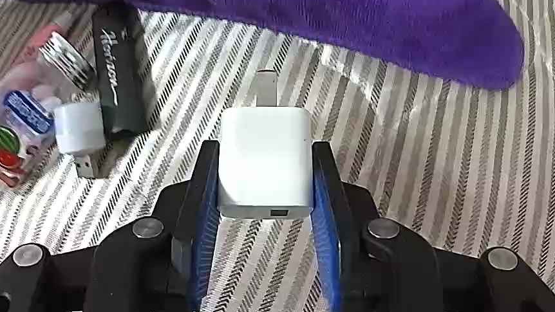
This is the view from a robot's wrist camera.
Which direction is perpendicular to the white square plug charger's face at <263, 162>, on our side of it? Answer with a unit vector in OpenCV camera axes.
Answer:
[0.01, -0.30, -0.95]
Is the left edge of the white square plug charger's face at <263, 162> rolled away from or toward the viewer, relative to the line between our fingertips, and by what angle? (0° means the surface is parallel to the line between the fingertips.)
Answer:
1° away from the viewer
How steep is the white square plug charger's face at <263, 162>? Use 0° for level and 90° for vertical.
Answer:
5°
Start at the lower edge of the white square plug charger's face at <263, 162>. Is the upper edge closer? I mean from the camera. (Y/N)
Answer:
N
